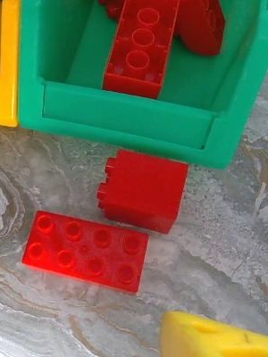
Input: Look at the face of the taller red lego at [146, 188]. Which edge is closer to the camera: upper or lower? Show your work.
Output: Normal (right, down, forward): [0.05, -0.36, -0.93]
Result: Lower.
